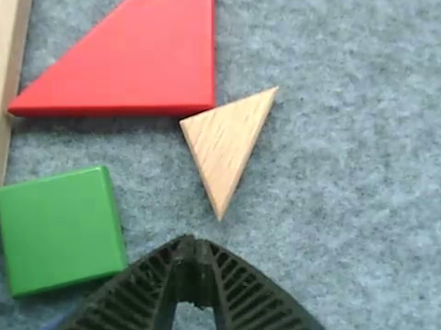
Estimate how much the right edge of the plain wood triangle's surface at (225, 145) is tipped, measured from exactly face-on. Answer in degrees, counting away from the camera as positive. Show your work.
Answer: Normal (right, down, forward): (-0.01, -0.17, -0.99)
Result: 0
